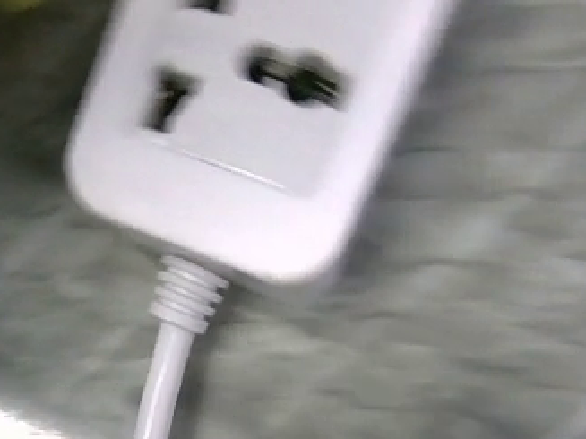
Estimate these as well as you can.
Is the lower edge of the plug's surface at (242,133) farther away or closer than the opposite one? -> closer
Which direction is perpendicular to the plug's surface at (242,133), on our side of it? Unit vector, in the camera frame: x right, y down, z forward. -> (-0.06, -0.21, -0.98)
